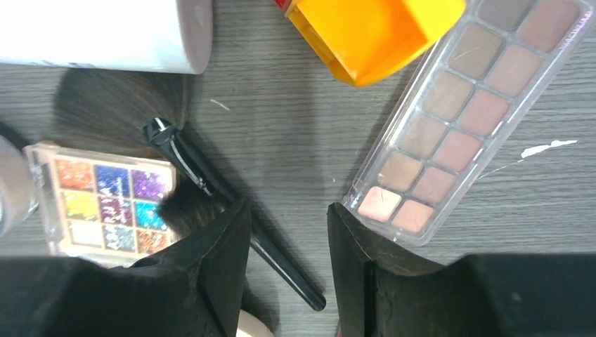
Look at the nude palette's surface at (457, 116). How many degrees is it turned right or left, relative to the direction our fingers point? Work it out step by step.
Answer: Normal (right, down, forward): x=-0.01, y=0.41, z=-0.91
Fingers: x=-0.01, y=-0.76, z=0.65
Result: 2° left
